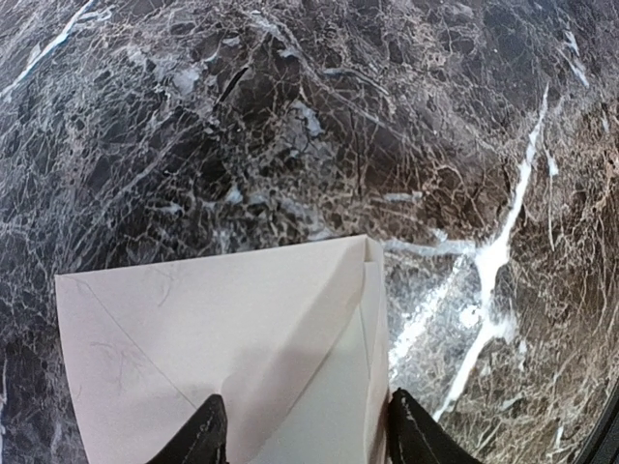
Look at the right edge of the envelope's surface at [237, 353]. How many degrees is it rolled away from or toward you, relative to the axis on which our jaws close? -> 4 degrees away
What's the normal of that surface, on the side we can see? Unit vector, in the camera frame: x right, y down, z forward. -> (0.08, -0.17, -0.98)
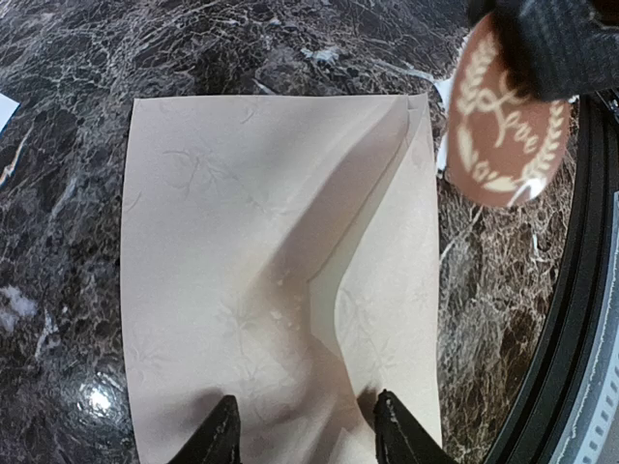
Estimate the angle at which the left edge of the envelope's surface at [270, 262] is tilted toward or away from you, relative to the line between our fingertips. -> 14 degrees toward
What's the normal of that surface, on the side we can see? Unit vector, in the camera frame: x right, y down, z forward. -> (0.24, -0.24, -0.94)
